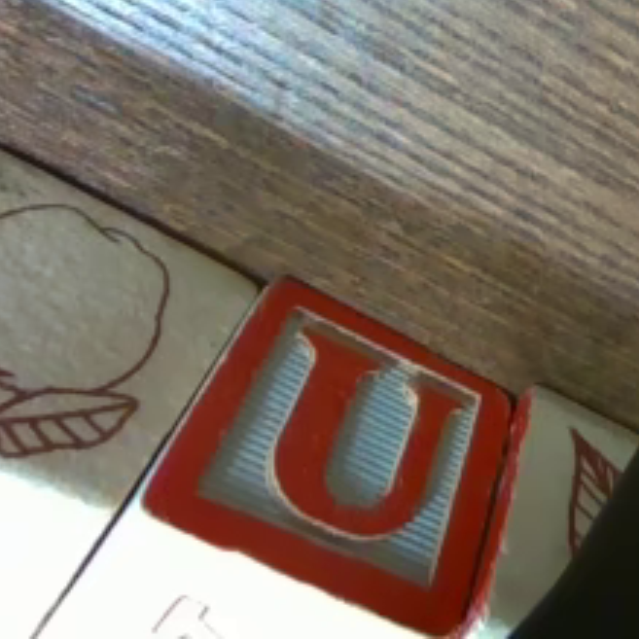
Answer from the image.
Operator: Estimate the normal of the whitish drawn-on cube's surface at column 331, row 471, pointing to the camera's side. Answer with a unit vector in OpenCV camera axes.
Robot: (0.30, -0.63, -0.72)
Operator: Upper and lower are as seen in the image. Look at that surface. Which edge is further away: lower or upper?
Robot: The upper edge.
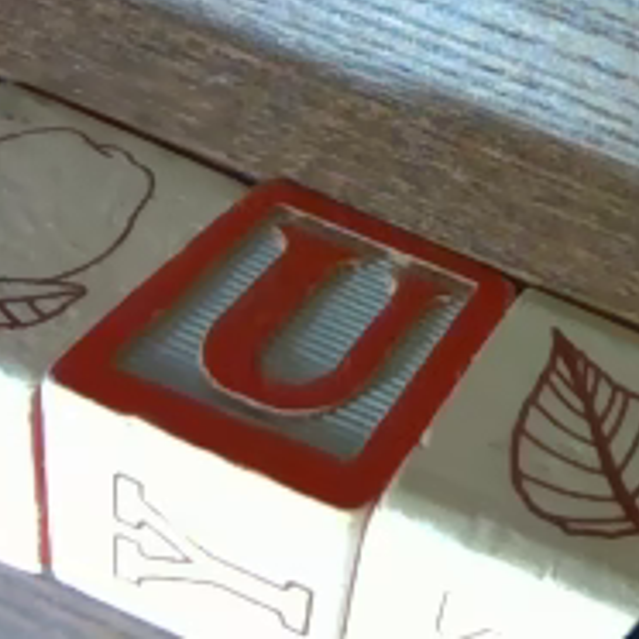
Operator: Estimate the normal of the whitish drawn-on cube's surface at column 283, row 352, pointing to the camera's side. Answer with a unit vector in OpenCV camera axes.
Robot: (0.05, -0.67, -0.74)
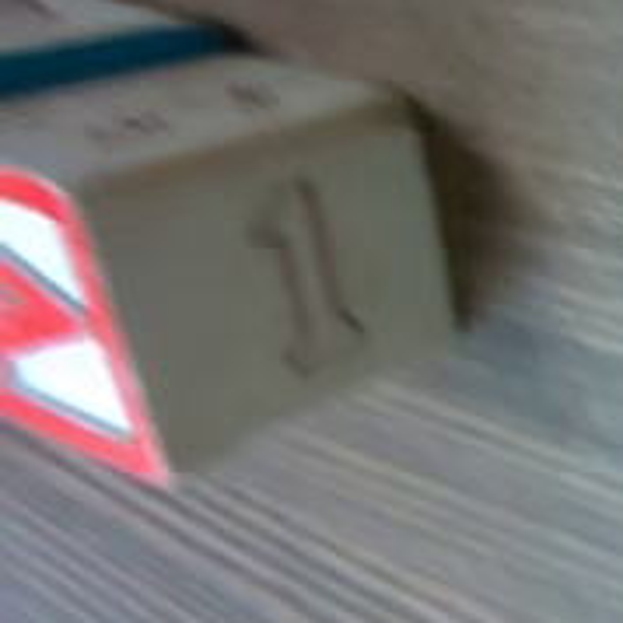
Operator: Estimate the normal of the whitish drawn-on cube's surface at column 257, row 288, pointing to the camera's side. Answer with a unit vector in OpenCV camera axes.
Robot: (0.57, 0.22, -0.79)
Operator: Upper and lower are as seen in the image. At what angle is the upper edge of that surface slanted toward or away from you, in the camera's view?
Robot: 14° toward me.
